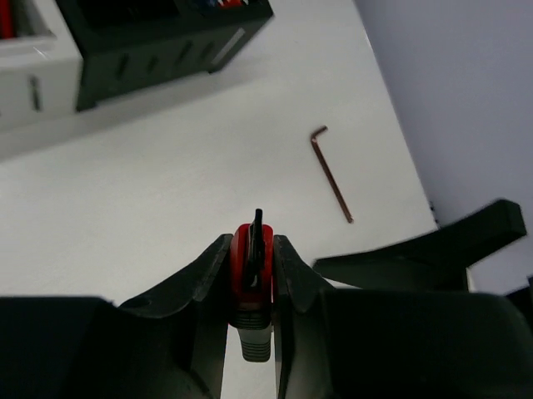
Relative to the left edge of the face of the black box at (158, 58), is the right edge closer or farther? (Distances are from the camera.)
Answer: farther
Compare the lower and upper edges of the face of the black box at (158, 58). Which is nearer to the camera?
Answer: upper
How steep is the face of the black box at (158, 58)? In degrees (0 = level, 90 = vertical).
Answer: 90°
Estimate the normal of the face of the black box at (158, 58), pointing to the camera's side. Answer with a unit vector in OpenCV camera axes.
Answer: [0.42, 0.89, 0.16]
